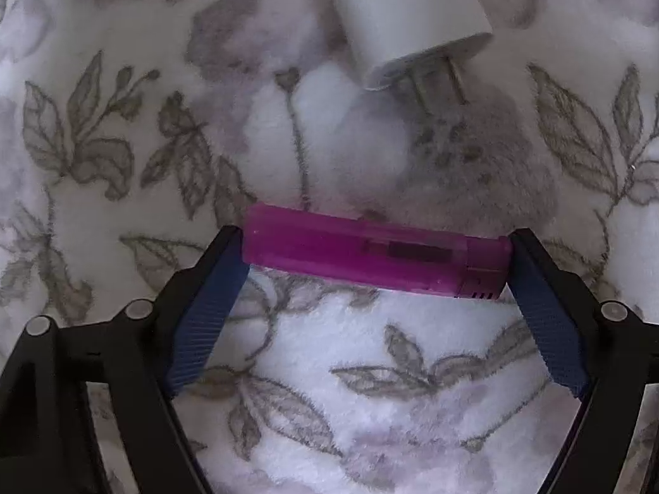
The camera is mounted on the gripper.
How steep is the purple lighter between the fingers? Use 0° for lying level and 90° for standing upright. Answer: 0°
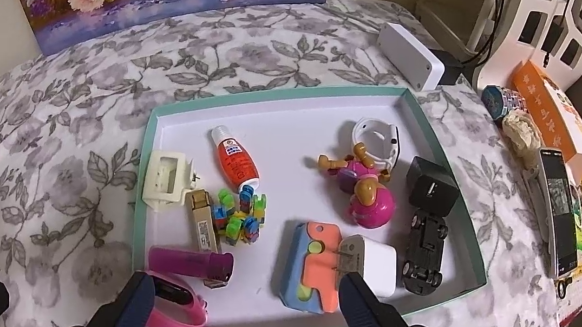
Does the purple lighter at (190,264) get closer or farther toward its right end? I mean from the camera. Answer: closer
